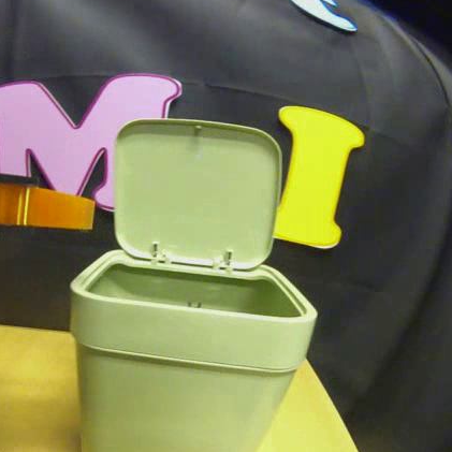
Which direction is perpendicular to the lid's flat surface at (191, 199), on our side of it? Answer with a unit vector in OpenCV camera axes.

x=0.05, y=0.16, z=-0.99

